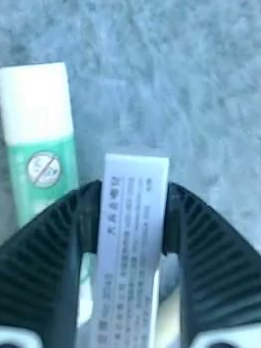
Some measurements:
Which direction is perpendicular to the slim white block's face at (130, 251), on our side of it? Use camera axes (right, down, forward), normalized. (-0.02, 0.18, -0.98)
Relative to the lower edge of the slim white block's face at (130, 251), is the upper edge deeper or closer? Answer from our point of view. closer
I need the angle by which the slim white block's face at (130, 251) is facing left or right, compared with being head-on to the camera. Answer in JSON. {"direction": "left", "degrees": 1}
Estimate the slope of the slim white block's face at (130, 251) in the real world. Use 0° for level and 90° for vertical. 7 deg
